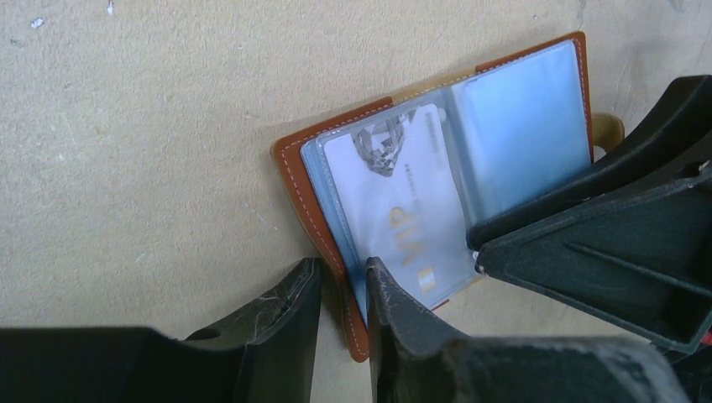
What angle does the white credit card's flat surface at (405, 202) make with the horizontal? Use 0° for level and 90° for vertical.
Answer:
2°
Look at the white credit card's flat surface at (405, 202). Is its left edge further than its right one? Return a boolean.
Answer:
false
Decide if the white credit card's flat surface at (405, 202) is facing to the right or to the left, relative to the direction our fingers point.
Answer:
to the right
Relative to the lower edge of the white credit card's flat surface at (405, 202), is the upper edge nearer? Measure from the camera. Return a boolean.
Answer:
true
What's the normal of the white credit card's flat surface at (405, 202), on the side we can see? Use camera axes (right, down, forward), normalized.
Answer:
(0.42, 0.16, -0.90)
